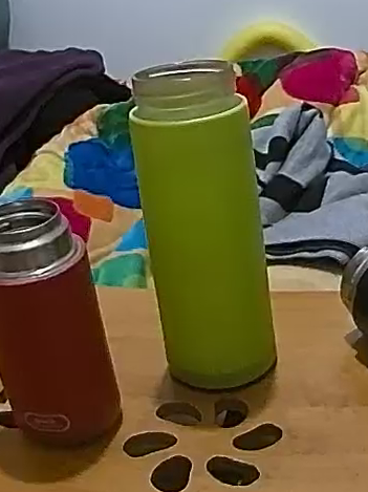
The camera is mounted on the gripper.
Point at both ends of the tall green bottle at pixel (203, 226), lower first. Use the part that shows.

(220, 388) and (187, 62)

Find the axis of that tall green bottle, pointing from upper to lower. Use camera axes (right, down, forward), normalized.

(0.10, 0.90, 0.42)

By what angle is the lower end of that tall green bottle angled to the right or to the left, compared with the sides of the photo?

6° to the right

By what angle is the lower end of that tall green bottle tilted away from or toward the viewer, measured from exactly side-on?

25° away from the viewer

